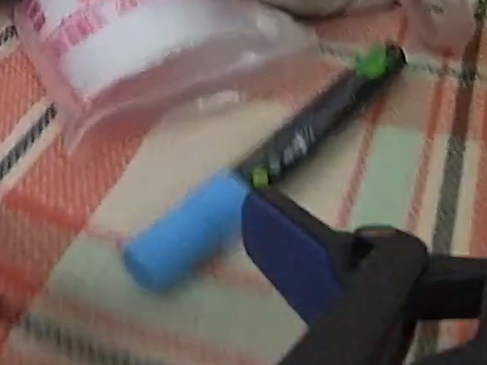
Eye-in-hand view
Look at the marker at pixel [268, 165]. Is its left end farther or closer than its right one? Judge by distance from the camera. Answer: Closer
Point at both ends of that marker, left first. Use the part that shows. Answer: [131, 276] and [398, 46]
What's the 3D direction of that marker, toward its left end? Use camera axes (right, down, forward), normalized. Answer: (-0.65, 0.54, -0.53)
